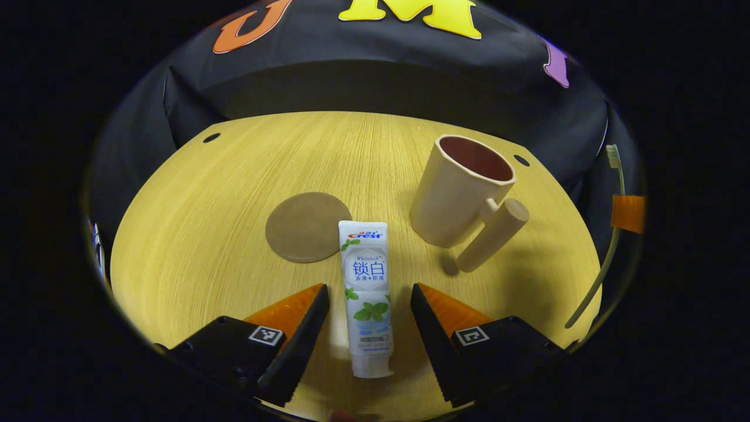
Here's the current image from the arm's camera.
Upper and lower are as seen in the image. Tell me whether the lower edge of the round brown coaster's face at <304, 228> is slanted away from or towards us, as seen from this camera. Towards us
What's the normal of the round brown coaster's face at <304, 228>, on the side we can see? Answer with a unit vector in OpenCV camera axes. [0.11, -0.60, -0.80]
